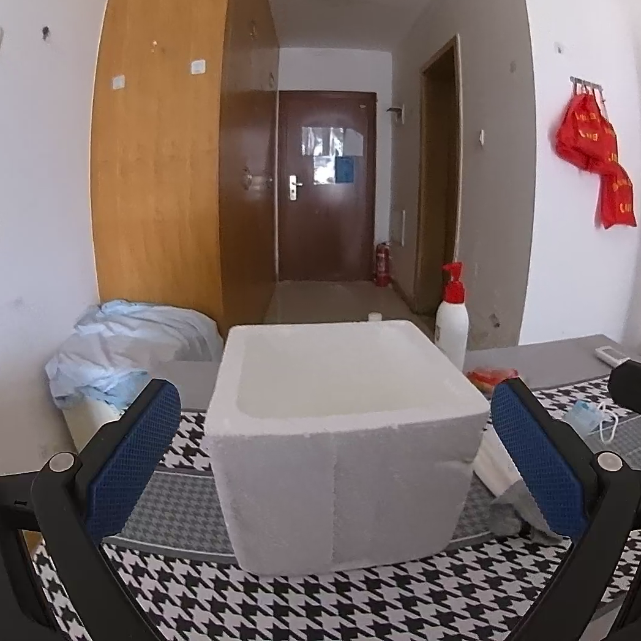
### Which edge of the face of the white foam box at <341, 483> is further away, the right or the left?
Right

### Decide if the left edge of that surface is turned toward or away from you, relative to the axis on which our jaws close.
Toward

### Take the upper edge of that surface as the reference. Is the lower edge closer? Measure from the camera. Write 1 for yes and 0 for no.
0

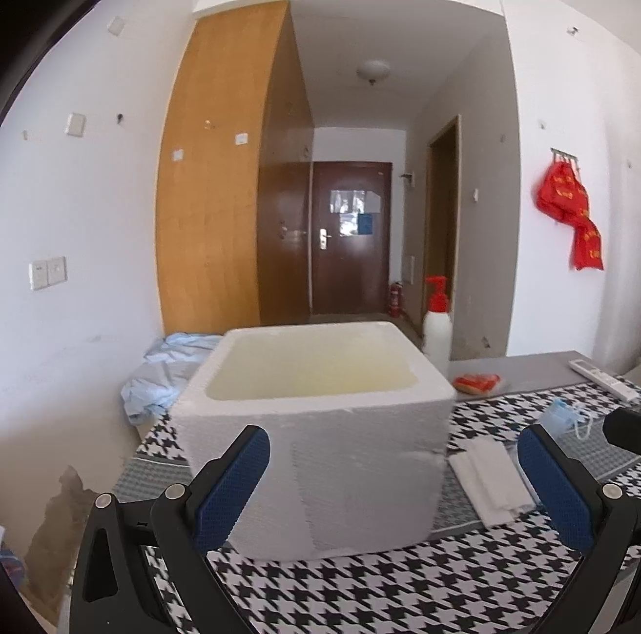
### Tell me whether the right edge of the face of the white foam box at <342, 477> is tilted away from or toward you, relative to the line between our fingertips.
Away

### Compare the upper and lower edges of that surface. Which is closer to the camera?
Upper

